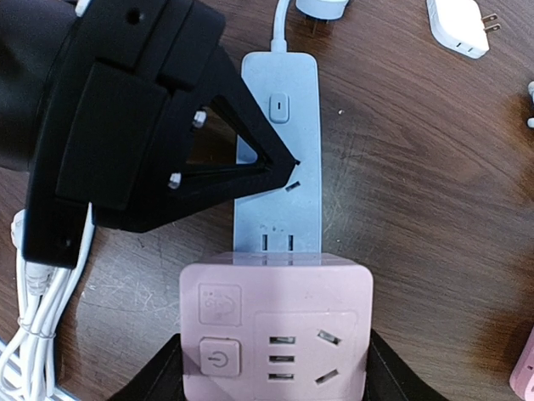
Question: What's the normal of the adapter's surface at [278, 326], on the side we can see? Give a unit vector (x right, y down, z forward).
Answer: (-0.01, -0.14, -0.99)

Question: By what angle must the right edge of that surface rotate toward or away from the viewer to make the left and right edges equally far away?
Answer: Turn it toward the viewer by 2 deg.

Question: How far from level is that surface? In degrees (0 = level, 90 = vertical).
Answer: 3 deg.

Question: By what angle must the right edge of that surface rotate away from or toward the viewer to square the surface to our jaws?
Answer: 0 deg.

